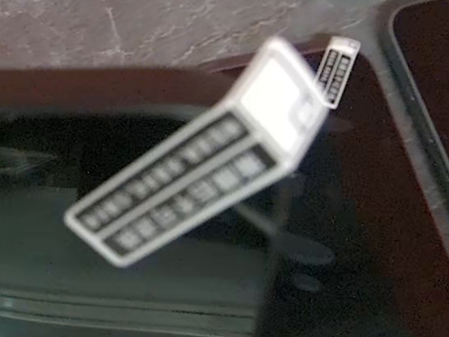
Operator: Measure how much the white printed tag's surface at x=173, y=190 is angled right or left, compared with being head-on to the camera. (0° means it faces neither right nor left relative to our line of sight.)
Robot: Right by 4°
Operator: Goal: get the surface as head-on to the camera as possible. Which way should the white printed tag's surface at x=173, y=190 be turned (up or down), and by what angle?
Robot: Turn it up by 42°
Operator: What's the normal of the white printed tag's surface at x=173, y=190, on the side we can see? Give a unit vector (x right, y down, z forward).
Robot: (0.12, 0.64, -0.76)
